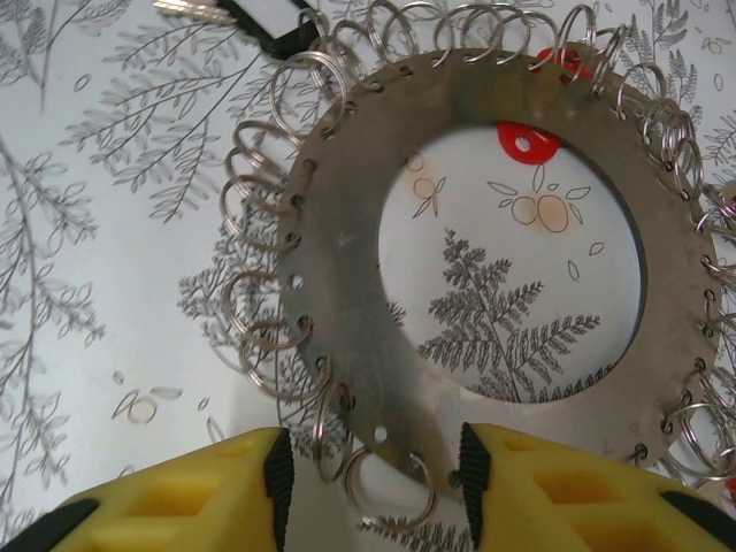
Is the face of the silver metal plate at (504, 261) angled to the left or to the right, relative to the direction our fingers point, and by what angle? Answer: 14° to the right.
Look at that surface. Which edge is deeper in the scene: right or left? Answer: The right edge.
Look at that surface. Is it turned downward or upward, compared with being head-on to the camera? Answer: Upward.
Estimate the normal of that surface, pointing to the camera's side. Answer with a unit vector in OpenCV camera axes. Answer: x=0.18, y=-0.24, z=-0.95
